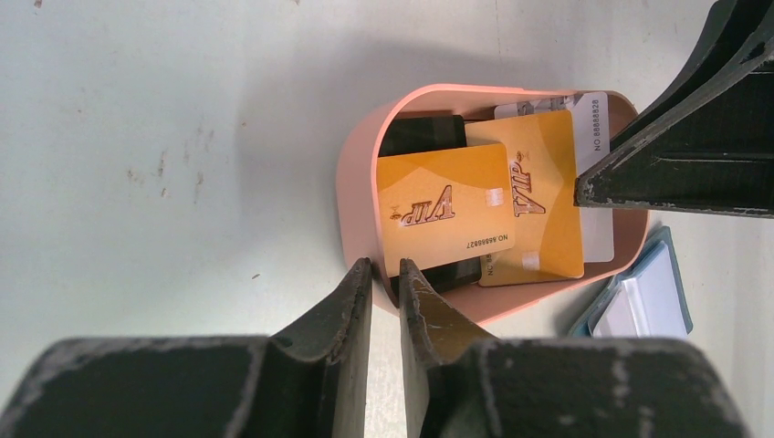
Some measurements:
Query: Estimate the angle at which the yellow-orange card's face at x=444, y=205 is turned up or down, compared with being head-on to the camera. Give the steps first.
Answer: Normal (right, down, forward): (0.37, 0.06, -0.93)
Result: 2° down
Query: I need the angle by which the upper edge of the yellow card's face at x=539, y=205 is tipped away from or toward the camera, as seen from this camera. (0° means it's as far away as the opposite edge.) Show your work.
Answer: Normal (right, down, forward): (-0.21, 0.11, -0.97)
Result: 5° toward
